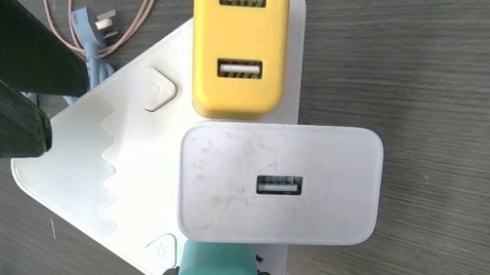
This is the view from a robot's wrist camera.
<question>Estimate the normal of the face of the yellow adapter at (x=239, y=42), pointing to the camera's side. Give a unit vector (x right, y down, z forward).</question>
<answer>[0.09, 0.01, -1.00]</answer>
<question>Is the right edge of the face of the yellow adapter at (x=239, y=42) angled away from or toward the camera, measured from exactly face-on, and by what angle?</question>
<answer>5° away</answer>
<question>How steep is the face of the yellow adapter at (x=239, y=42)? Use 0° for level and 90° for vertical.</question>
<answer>39°</answer>
